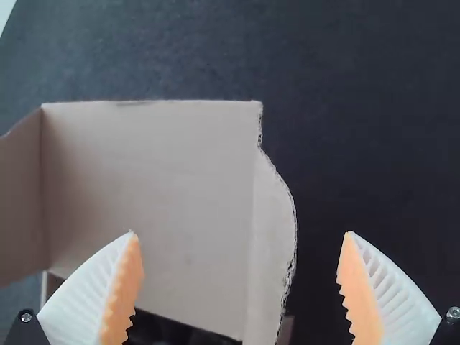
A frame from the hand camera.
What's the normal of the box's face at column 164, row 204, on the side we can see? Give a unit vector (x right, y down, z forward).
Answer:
(-0.40, 0.06, -0.91)
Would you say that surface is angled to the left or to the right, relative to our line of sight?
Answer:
Left
